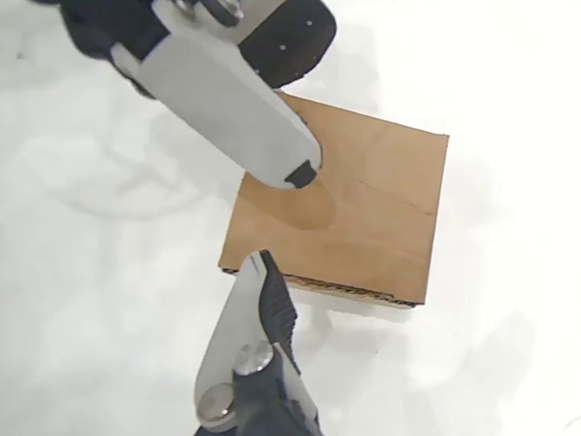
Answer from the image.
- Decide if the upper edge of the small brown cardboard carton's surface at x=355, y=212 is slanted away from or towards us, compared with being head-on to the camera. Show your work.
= Normal (right, down, forward): [-0.22, -0.22, -0.95]
Result: away from us
